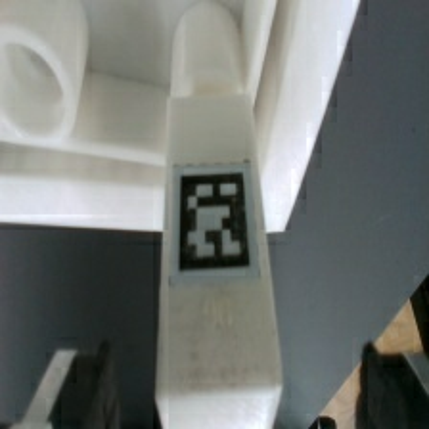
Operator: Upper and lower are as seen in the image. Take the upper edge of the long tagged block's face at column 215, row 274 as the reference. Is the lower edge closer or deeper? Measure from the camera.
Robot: closer
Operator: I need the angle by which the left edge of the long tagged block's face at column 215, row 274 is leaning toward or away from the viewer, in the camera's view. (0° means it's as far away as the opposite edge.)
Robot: 0°
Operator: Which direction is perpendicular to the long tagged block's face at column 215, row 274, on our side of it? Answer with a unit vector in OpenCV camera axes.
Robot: (0.00, -0.60, -0.80)
